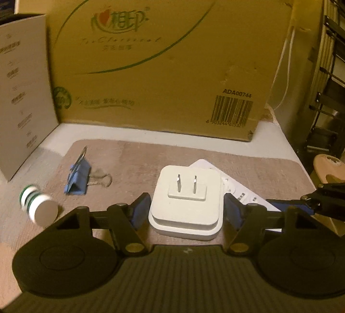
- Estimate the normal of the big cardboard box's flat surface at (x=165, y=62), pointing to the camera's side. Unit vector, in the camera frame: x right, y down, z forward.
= (-0.05, 0.68, -0.73)
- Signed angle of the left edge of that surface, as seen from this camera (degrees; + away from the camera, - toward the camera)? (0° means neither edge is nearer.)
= 6
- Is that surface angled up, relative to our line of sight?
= no
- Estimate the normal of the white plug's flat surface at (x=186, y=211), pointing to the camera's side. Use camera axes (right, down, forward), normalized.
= (-0.04, -0.71, -0.70)
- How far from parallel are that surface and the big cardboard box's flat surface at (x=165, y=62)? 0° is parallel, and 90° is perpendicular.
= 88°
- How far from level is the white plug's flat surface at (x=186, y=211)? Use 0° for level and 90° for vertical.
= 8°
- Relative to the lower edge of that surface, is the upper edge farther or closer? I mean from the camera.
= farther
